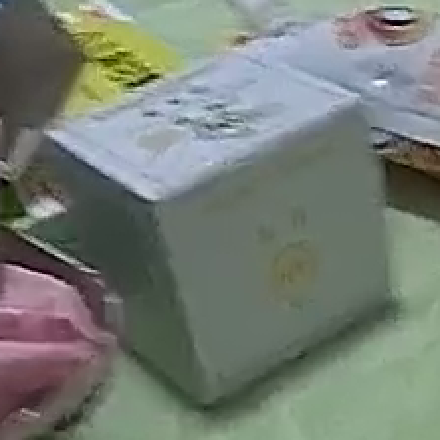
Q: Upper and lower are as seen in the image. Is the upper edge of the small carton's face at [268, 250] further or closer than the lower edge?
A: Closer.
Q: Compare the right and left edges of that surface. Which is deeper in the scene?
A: The right edge.
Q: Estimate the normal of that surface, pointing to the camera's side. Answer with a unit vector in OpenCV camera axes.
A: x=0.54, y=0.29, z=-0.79
